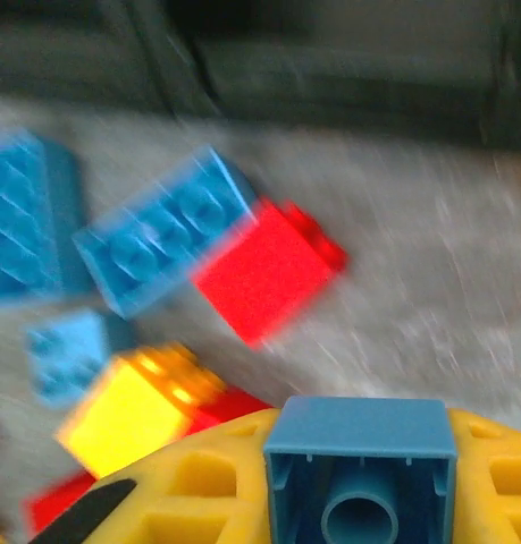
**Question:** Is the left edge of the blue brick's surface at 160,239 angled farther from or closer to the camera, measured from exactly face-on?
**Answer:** farther

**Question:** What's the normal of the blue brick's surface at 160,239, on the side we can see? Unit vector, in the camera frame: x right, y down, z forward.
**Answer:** [-0.36, -0.01, -0.93]

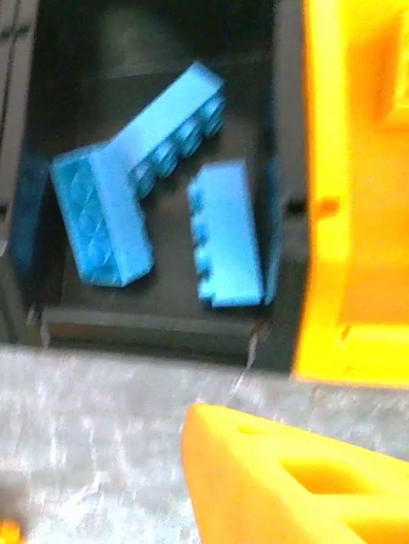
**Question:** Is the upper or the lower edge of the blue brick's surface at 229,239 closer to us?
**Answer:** lower

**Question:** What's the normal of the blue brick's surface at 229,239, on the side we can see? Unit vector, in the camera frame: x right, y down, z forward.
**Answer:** [-0.02, -0.19, -0.98]

